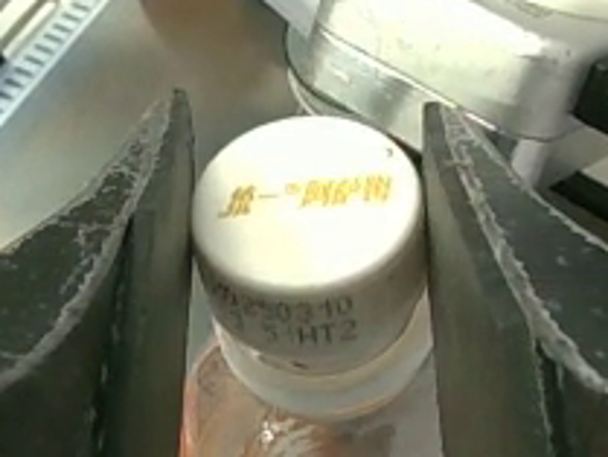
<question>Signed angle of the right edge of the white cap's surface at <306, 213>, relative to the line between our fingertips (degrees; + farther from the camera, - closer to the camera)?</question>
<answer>-7</answer>
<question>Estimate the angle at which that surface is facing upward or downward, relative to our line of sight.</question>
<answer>35 degrees upward</answer>
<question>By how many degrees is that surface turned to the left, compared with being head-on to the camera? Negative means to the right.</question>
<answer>9</answer>
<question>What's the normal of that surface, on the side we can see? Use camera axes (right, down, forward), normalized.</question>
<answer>(-0.13, -0.56, -0.82)</answer>
